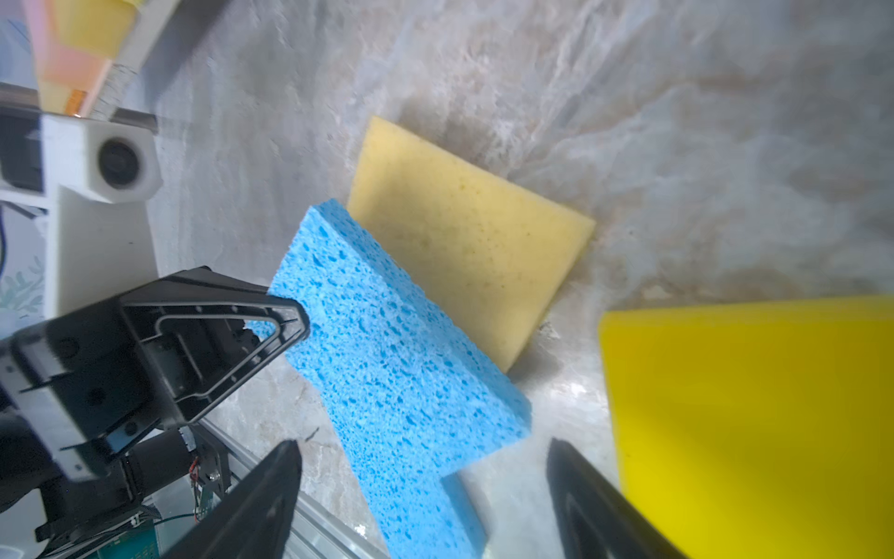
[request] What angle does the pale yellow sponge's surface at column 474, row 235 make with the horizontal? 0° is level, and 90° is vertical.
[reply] 4 deg.
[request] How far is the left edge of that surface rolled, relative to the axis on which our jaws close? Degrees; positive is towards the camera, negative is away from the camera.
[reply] -32
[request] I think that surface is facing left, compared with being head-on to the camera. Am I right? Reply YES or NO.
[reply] YES
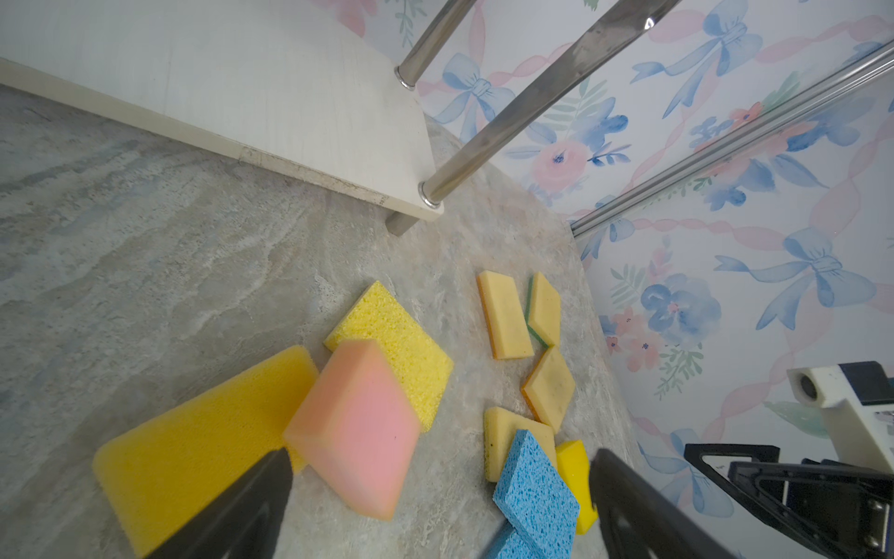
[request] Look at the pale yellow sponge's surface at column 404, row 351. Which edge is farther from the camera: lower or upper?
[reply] Upper.
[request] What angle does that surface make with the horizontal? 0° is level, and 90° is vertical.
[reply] 0 deg.
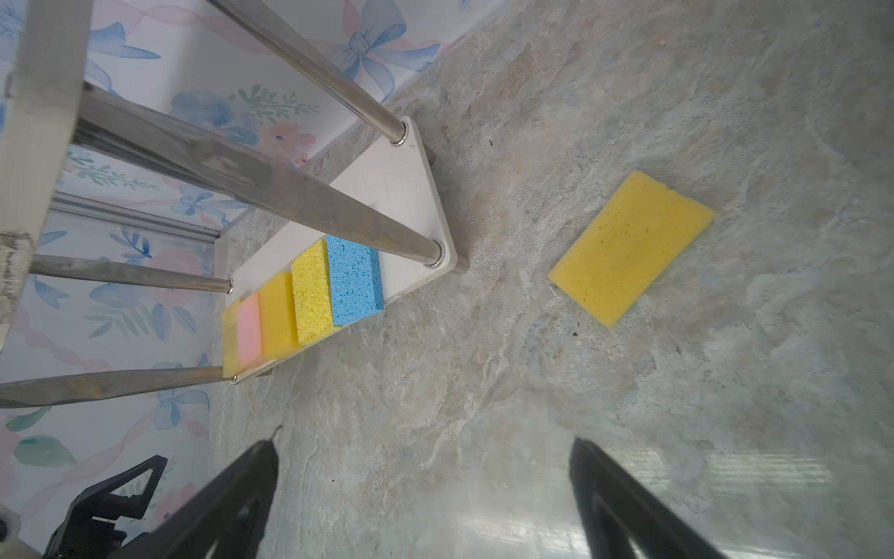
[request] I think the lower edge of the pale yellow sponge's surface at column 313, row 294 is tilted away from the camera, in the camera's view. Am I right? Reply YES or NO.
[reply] NO
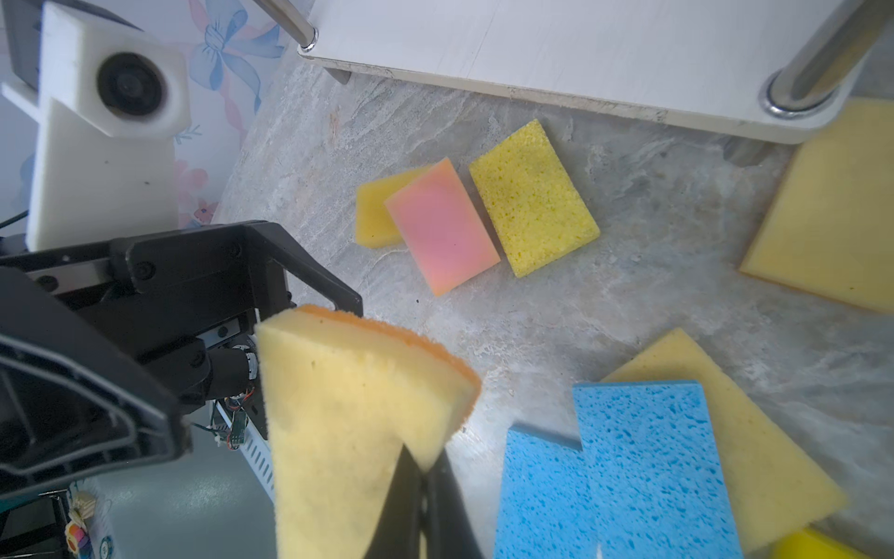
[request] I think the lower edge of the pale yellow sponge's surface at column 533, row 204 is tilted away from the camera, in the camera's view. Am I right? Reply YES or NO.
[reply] NO
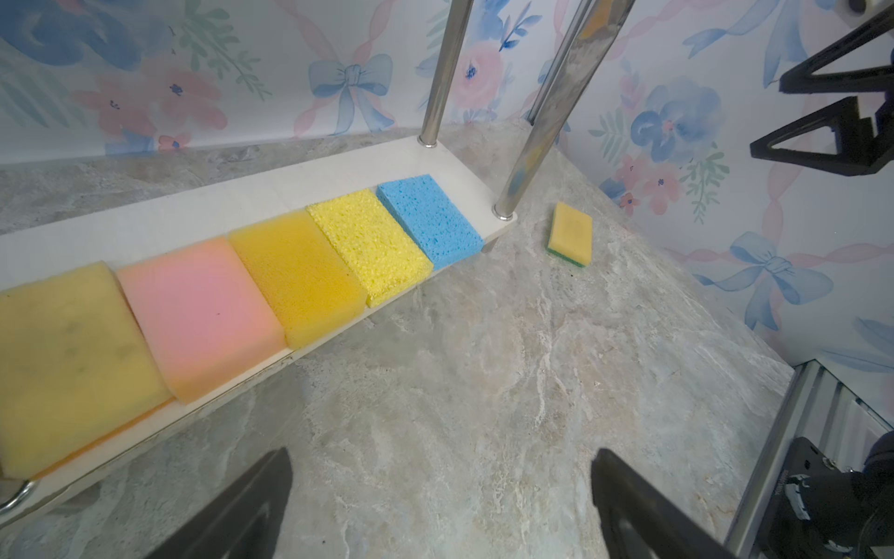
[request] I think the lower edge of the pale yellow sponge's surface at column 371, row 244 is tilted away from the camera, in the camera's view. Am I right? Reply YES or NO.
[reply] NO
